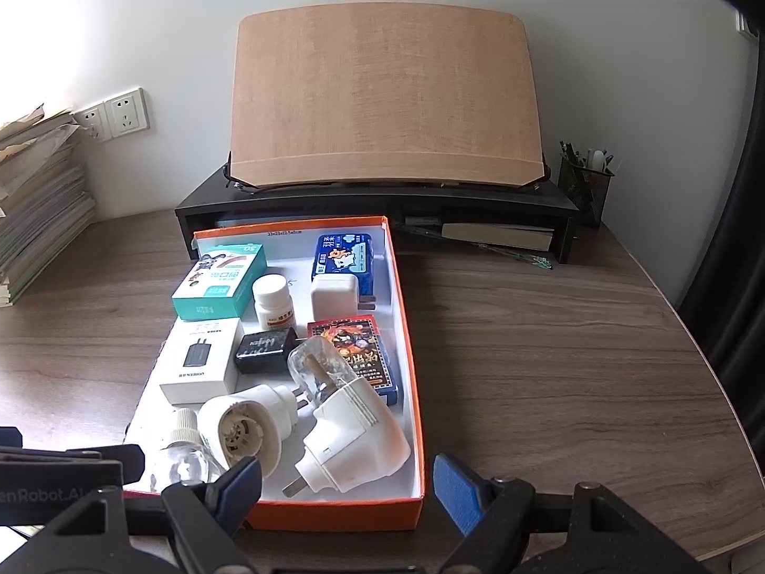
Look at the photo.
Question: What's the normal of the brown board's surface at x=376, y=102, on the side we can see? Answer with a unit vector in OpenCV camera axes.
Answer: (0.00, 0.08, -1.00)

